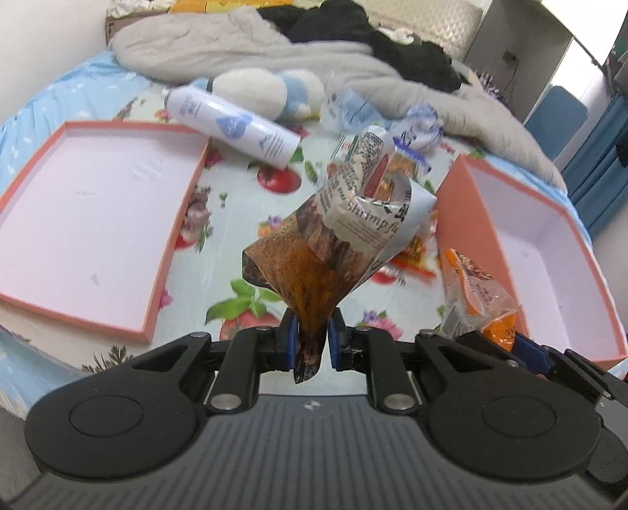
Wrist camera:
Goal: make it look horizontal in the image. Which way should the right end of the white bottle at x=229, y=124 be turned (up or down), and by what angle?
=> turn it up by 25°
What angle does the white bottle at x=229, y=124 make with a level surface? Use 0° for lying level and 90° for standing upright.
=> 14°
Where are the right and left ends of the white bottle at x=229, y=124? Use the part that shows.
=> x=292, y=155 and x=166, y=96
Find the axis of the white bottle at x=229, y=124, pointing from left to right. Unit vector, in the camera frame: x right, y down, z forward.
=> [0.87, 0.41, 0.28]
